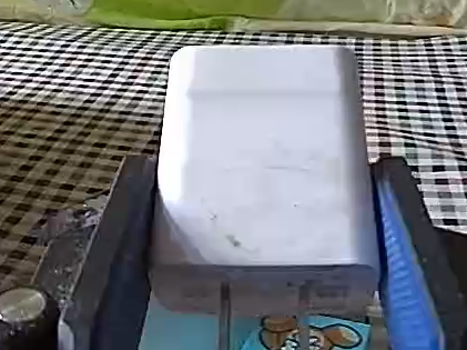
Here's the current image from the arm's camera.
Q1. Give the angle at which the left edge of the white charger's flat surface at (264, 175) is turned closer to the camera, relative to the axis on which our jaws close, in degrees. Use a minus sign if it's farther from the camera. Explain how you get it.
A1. Normal (right, down, forward): x=-0.04, y=-0.51, z=-0.86
Line between the fingertips: x=1.00, y=0.01, z=-0.03
Result: -1

